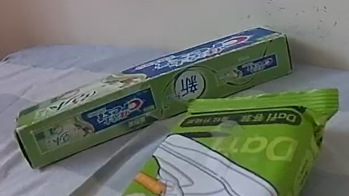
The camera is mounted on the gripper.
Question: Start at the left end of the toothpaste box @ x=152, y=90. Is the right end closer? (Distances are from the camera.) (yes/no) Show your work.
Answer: Ends: right x=287, y=41; left x=20, y=146
Axis, left to right (right, down, forward): x=0.91, y=-0.36, z=0.20
Result: no

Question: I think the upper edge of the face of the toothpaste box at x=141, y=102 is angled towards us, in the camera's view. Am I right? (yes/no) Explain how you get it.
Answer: Normal (right, down, forward): x=0.27, y=0.22, z=-0.94
Result: yes

